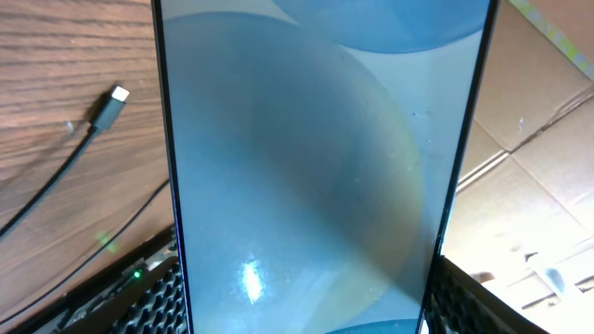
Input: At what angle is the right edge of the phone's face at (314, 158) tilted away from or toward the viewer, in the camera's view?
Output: 3° away
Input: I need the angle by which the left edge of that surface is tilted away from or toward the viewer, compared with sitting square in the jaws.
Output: 0°
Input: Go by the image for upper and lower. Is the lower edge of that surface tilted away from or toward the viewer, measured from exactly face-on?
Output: away
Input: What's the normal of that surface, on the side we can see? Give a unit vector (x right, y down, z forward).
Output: x=0.00, y=0.33, z=-0.95
